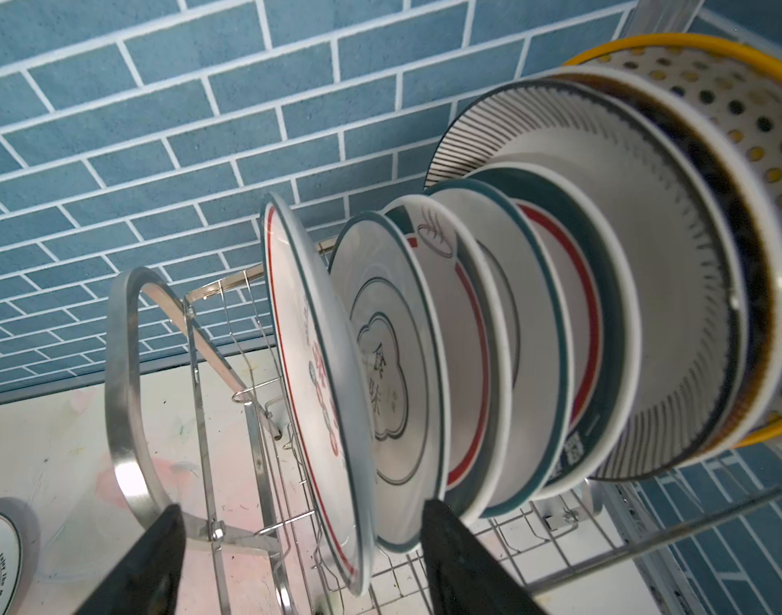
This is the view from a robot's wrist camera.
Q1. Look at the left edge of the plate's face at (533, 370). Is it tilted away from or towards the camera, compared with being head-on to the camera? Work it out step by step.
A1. Normal (right, down, forward): (-0.79, 0.01, -0.61)
Result: Away from the camera

